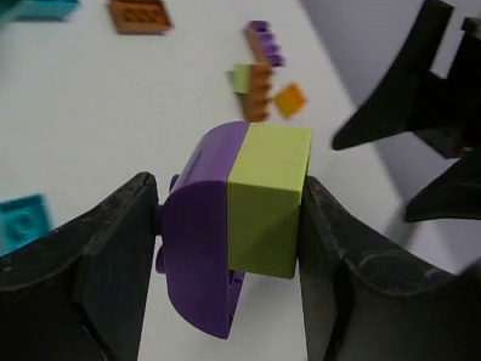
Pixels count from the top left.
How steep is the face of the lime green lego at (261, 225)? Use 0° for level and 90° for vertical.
74 degrees.
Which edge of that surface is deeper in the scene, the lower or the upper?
The lower edge.
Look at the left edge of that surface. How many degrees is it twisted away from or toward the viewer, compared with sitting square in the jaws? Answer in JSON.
{"direction": "away", "degrees": 7}
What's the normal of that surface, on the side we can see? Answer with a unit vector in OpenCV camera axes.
x=-0.13, y=0.54, z=-0.83
